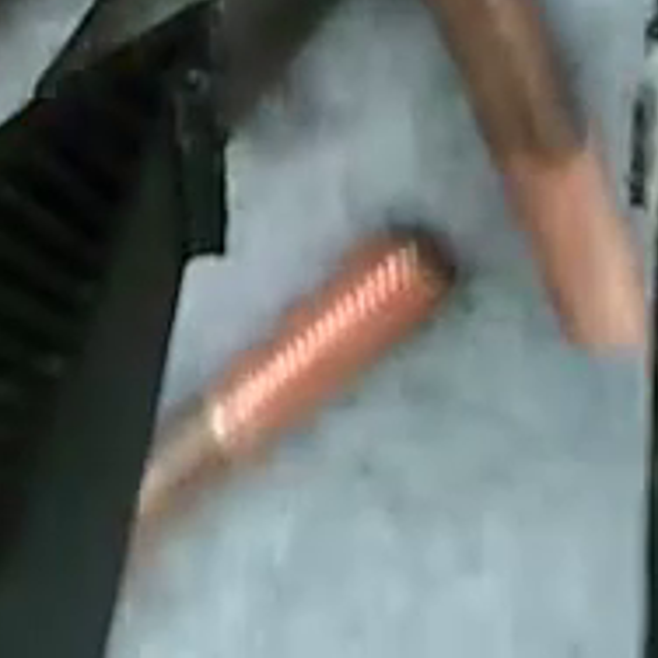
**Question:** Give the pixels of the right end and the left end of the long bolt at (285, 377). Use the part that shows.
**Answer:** (443, 244) and (118, 518)

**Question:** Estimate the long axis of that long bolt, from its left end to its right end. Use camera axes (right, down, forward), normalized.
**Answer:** x=0.70, y=-0.56, z=-0.45

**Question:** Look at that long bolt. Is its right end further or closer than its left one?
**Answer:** Closer.

